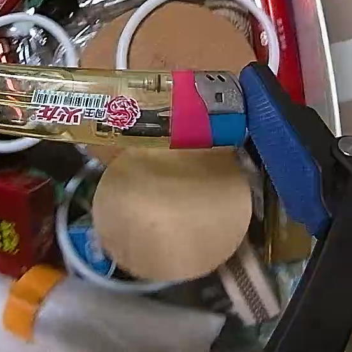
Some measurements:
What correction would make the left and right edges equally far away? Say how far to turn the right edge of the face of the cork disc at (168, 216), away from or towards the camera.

turn it away from the camera by 6°

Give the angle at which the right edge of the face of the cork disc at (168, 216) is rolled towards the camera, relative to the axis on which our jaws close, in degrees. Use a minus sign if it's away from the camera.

14

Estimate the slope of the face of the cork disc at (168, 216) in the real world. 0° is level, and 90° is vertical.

7°

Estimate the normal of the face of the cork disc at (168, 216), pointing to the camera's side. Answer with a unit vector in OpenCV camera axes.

[-0.08, -0.04, -1.00]

